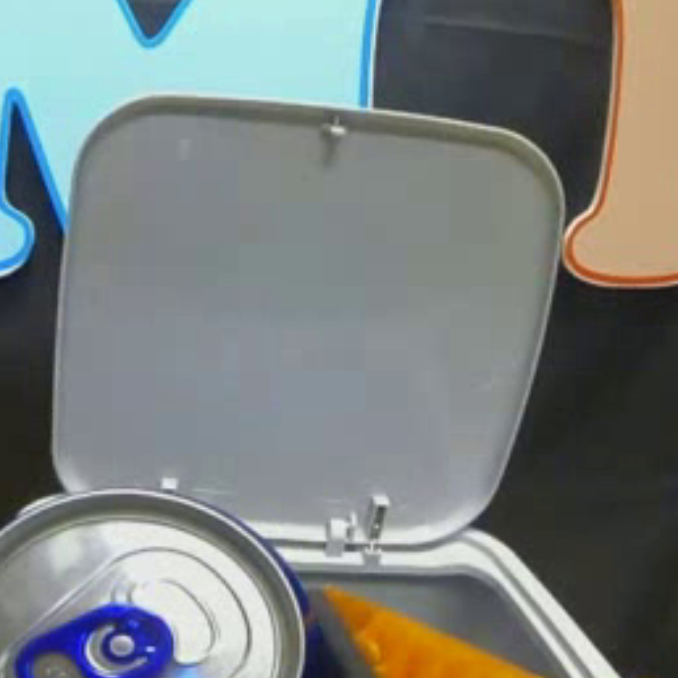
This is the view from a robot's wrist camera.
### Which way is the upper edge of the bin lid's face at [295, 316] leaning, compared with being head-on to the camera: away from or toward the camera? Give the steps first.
Normal (right, down, forward): (0.14, 0.33, -0.93)
Result: Toward the camera.

